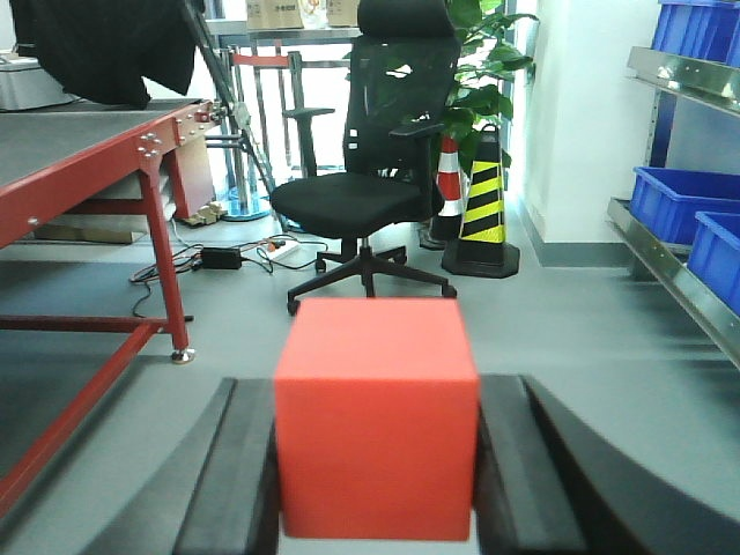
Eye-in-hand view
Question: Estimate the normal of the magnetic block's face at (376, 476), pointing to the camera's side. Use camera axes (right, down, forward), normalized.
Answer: x=0.01, y=0.38, z=-0.92

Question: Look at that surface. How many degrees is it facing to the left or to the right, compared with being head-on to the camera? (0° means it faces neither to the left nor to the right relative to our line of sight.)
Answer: 1° to the right.

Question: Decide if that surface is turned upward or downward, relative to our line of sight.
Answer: Downward.

